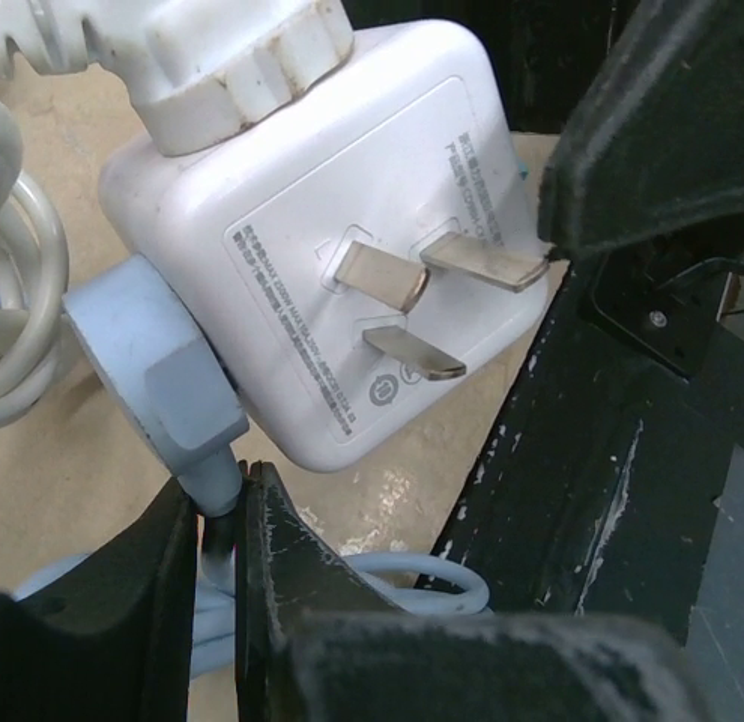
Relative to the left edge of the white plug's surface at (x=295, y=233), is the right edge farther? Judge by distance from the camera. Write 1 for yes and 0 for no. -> 1
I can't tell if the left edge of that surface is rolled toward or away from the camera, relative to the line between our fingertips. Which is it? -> Toward the camera
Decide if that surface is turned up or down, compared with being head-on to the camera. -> Down
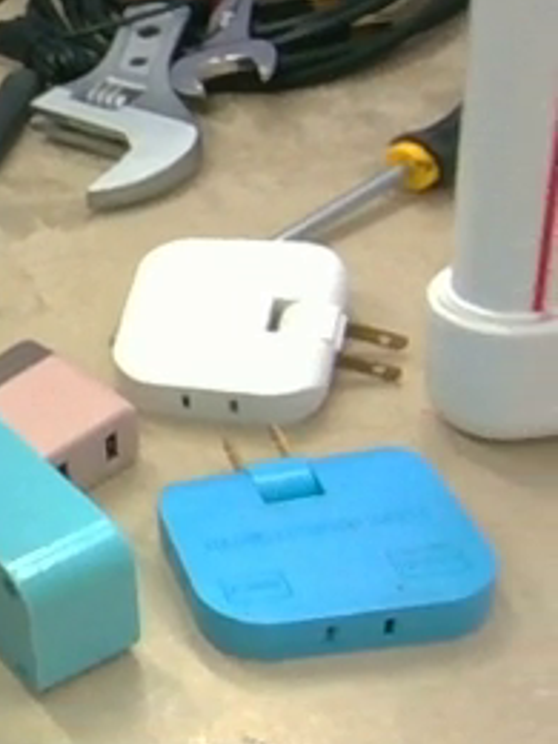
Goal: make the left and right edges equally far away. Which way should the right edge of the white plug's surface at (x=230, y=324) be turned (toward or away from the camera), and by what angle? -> Turn it 3 degrees away from the camera
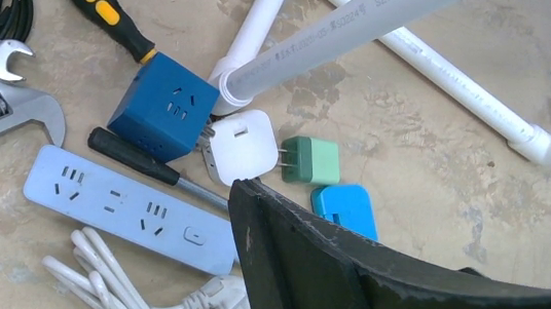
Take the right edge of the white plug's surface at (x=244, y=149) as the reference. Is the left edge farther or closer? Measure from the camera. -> Closer
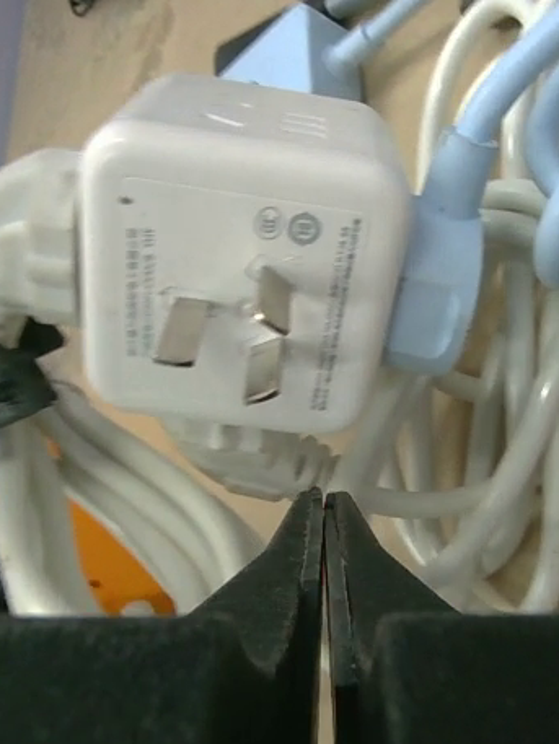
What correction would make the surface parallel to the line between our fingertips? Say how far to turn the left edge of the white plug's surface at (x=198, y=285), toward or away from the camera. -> Turn it 1 degree away from the camera
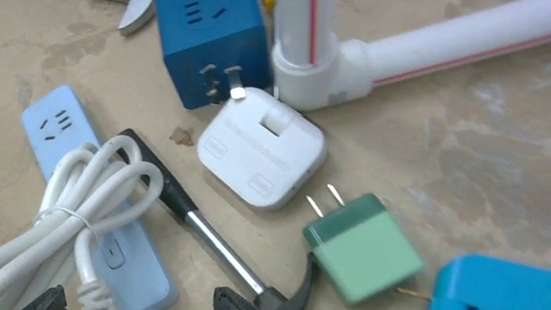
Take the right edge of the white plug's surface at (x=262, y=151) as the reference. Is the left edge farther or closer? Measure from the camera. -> Farther
